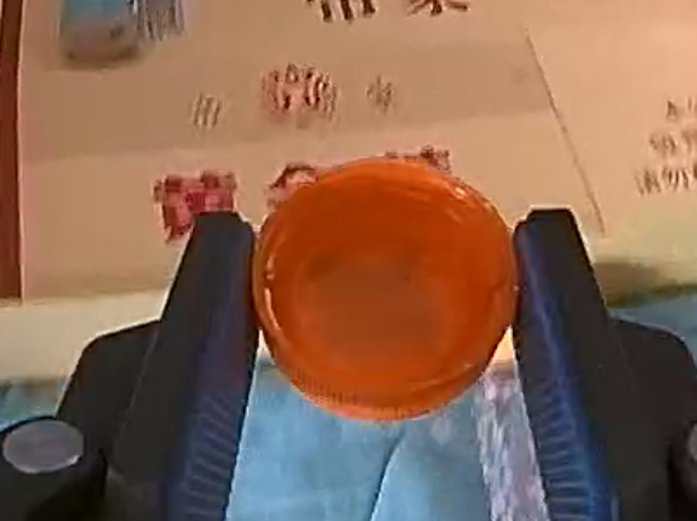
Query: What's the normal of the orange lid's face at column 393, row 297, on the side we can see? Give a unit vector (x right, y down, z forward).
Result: x=-0.03, y=0.03, z=-1.00
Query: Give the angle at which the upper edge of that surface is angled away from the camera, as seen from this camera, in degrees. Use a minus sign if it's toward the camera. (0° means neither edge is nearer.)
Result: -4
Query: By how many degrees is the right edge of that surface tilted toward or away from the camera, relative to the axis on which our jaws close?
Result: 0°
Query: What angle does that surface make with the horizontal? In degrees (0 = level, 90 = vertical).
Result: 37°
